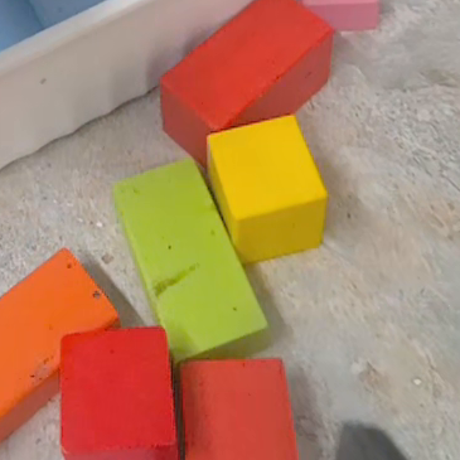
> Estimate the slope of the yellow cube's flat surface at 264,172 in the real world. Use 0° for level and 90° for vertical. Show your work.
Normal (right, down, forward): [0.00, -0.45, -0.89]
Up: [0.00, -0.50, -0.87]
Result: 3 deg
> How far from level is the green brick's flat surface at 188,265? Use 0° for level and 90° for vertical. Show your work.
Normal (right, down, forward): [-0.02, -0.48, -0.88]
Up: [0.00, -0.50, -0.87]
Result: 2 deg
